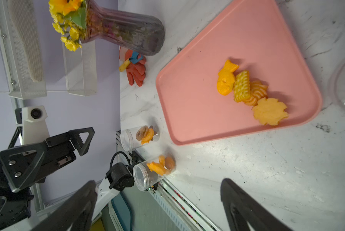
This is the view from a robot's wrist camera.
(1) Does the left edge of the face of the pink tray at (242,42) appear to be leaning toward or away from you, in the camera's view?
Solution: away
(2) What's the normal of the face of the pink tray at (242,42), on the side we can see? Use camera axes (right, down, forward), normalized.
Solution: (-0.70, 0.14, -0.70)
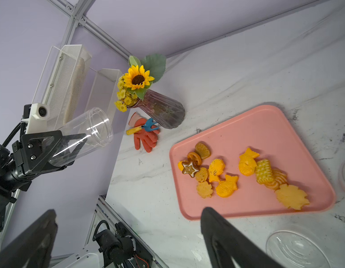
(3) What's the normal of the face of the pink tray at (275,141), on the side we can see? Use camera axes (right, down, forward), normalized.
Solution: (-0.57, -0.26, -0.78)
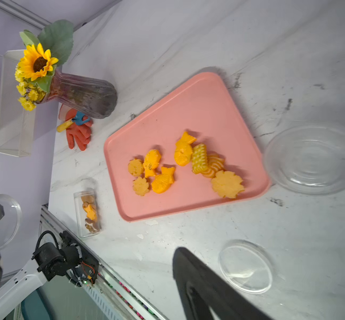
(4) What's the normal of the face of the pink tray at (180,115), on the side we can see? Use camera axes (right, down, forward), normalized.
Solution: (-0.44, -0.02, -0.90)
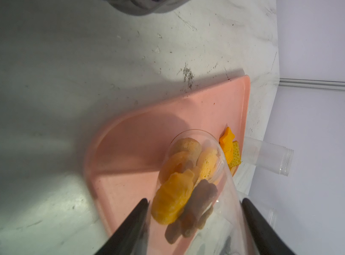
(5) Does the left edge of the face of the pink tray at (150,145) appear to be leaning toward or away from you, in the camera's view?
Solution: toward
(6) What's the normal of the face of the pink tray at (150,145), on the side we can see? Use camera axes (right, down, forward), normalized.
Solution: (0.71, 0.24, -0.67)
